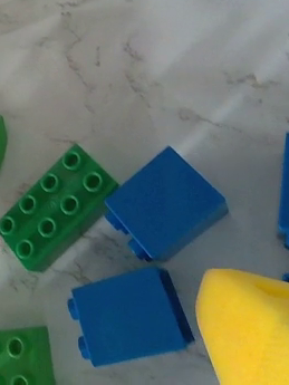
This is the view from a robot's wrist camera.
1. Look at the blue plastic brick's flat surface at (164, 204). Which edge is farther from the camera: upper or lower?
The upper edge
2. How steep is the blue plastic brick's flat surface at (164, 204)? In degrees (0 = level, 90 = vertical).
1°
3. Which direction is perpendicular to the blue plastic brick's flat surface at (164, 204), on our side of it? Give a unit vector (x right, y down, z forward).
x=-0.18, y=-0.21, z=-0.96
